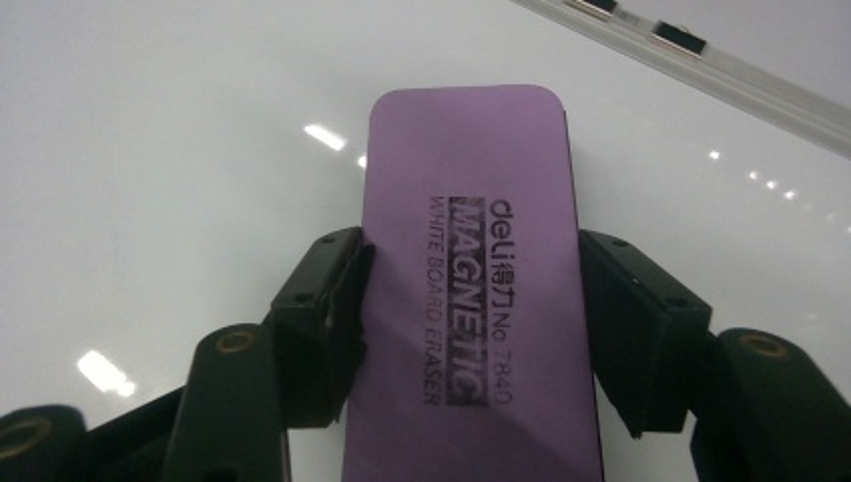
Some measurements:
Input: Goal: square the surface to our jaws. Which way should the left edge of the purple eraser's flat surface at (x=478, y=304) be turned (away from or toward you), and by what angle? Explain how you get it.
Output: Normal (right, down, forward): x=-0.10, y=-0.30, z=-0.95
Line between the fingertips: x=1.00, y=0.01, z=0.01
Result: Turn it 6° toward me.
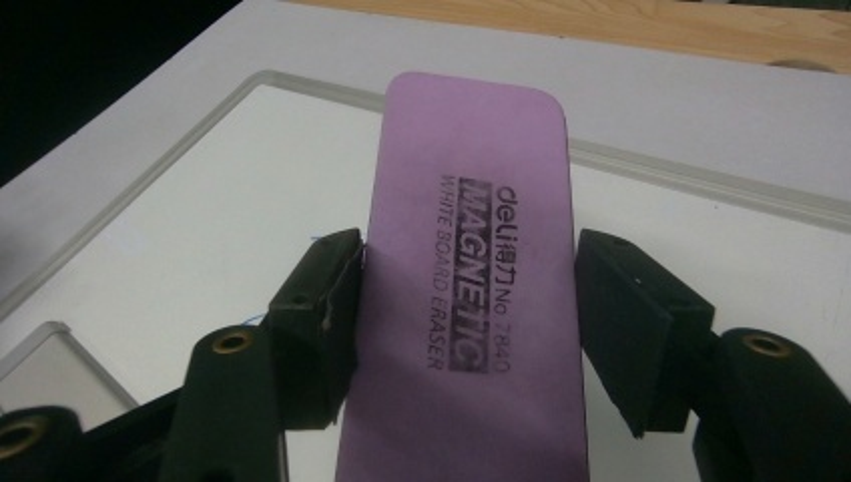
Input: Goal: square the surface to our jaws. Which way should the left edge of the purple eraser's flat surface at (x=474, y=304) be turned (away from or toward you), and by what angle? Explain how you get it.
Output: Normal (right, down, forward): x=0.03, y=-0.36, z=-0.93
Line between the fingertips: x=1.00, y=0.01, z=0.01
Result: Turn it 1° away from me.
